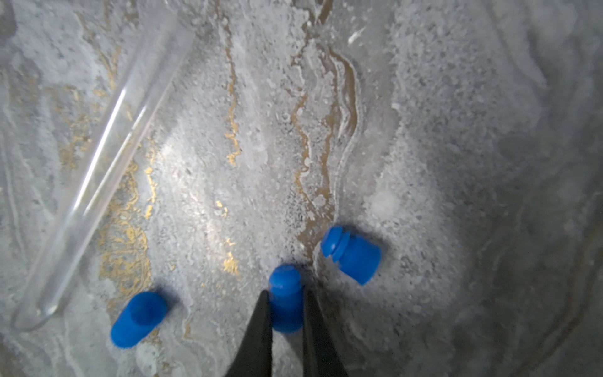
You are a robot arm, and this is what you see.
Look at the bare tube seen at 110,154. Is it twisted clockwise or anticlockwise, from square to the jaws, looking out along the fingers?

Clockwise

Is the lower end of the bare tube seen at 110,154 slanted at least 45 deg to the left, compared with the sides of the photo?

No

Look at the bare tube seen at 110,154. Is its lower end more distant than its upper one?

Yes

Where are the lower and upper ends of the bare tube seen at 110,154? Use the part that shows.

25,330 and 176,15

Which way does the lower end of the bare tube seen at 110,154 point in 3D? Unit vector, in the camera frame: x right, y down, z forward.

x=-0.55, y=0.83, z=0.12

